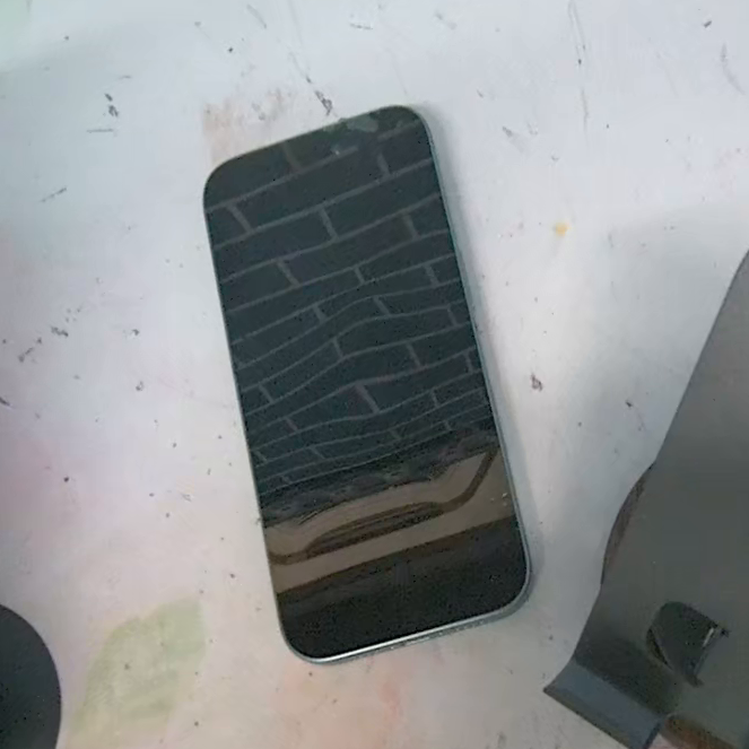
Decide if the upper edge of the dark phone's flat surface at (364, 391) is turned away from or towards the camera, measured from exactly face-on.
away
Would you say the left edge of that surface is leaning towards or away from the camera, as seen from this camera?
away
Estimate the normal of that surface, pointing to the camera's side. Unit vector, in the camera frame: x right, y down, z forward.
(-0.28, -0.44, -0.85)
